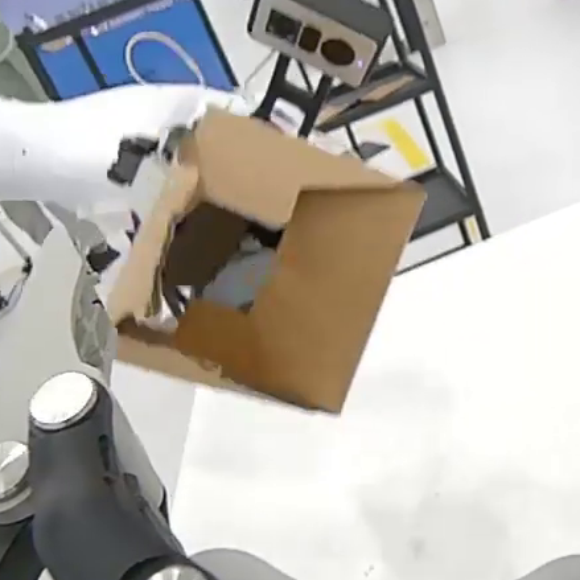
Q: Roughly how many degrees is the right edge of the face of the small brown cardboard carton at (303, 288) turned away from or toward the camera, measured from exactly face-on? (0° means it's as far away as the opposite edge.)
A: away from the camera by 4°
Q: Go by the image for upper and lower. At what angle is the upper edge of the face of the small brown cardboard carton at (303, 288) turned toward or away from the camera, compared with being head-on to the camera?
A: toward the camera by 3°
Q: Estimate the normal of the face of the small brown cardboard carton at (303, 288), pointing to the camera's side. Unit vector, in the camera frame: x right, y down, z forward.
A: (0.04, 0.05, -1.00)
